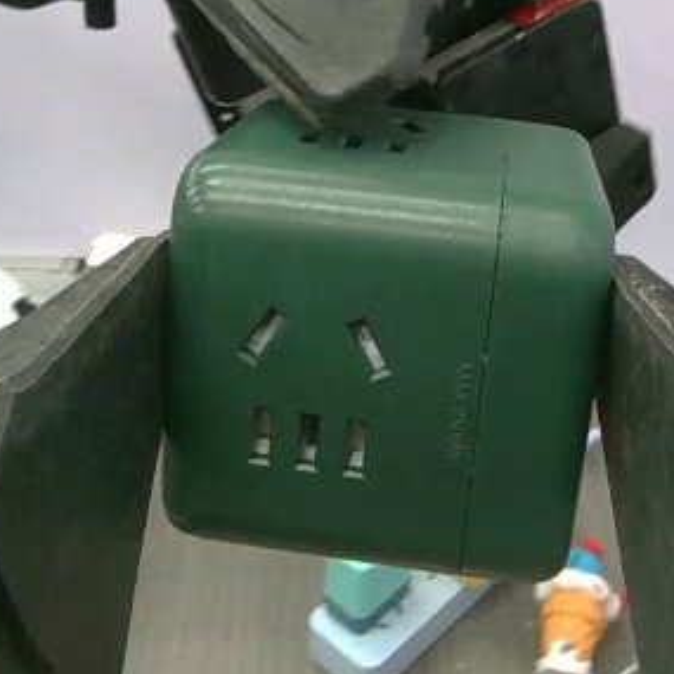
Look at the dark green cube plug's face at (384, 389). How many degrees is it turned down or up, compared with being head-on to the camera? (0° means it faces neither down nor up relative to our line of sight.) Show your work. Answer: Normal (right, down, forward): [-0.17, 0.32, -0.93]
Result: 22 deg down
